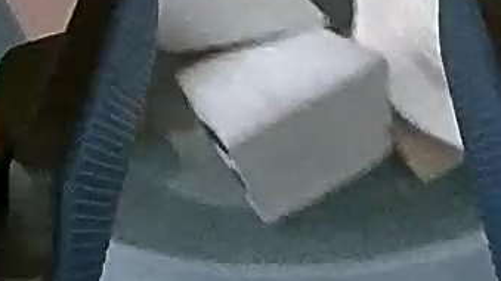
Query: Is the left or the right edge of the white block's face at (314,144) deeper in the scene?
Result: The right edge.
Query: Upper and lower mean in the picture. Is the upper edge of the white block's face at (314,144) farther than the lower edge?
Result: No.
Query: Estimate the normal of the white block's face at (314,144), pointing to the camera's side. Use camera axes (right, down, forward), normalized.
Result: [0.39, 0.70, -0.60]
